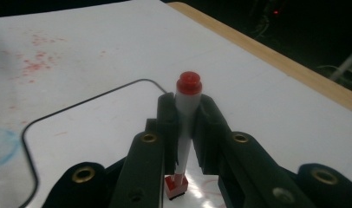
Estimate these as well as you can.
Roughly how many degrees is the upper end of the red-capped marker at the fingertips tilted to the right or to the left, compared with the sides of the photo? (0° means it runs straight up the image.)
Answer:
6 degrees to the right
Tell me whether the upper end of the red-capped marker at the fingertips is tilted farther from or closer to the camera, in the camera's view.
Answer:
closer to the camera
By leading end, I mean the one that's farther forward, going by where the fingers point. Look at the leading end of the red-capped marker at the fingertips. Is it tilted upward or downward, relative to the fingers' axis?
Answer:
downward
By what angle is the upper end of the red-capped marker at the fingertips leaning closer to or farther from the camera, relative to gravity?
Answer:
10 degrees farther from the camera
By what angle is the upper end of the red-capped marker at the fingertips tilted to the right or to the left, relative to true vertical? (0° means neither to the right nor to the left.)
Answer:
8 degrees to the left
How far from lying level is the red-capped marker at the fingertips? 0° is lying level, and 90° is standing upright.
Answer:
78 degrees
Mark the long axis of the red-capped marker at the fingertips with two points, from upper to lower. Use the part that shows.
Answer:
(191, 71) and (177, 200)
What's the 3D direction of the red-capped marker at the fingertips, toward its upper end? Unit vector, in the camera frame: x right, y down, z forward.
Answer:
(0.05, -0.82, -0.56)
